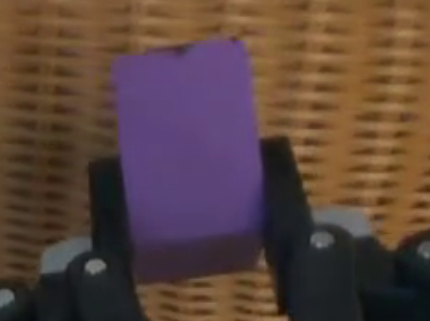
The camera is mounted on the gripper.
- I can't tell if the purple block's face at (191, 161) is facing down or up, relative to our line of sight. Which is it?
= Up
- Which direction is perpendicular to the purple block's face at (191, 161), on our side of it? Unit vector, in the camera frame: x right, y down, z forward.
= (0.01, -0.21, -0.98)
